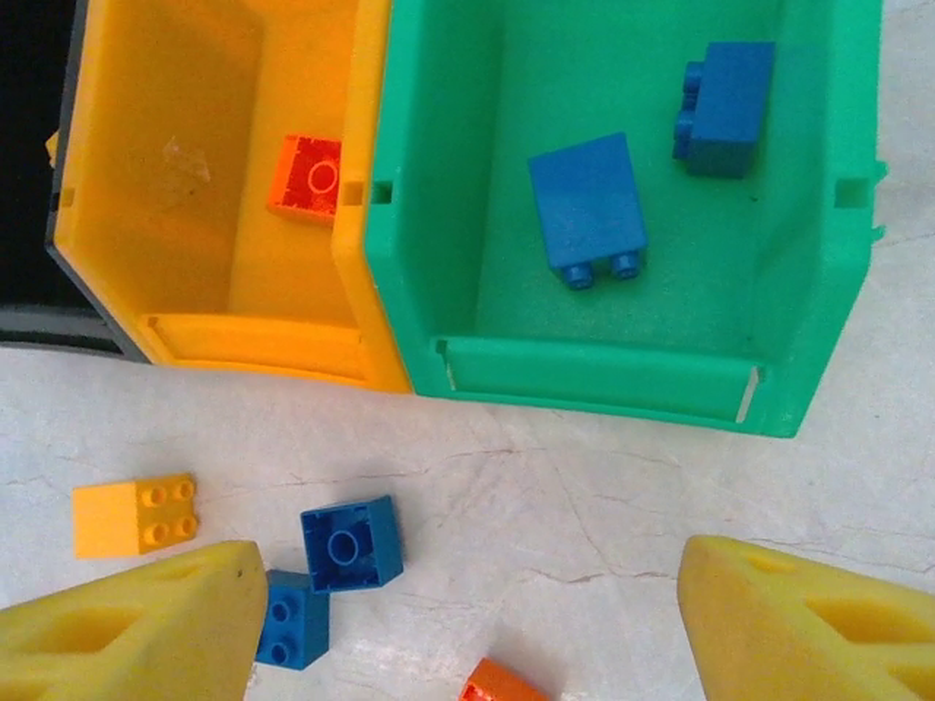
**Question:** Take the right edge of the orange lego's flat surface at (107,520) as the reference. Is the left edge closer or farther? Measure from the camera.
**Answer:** Farther.

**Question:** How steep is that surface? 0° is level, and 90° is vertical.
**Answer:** 1°.

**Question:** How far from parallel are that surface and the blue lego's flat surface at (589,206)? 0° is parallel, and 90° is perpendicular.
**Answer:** 2°.

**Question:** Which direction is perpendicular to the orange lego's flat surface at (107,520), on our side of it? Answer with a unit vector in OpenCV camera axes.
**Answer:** x=-0.32, y=-0.07, z=-0.94

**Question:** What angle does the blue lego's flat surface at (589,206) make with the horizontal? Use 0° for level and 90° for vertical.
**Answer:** 1°.

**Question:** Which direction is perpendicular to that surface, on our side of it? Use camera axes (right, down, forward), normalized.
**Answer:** x=-0.31, y=-0.05, z=-0.95

